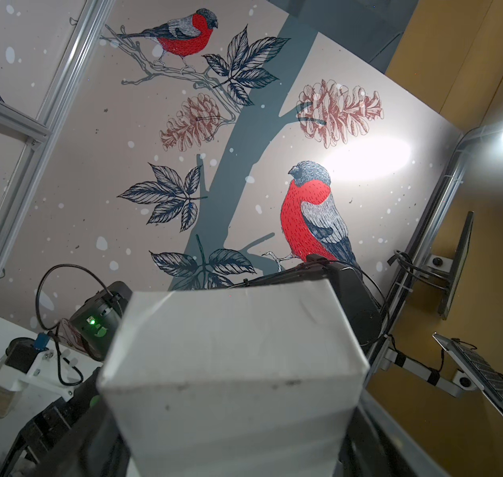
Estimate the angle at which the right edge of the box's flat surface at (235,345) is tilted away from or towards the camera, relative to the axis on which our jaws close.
1 degree towards the camera

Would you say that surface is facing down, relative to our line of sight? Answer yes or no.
No

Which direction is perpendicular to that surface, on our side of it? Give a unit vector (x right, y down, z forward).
[0.01, -0.82, -0.57]

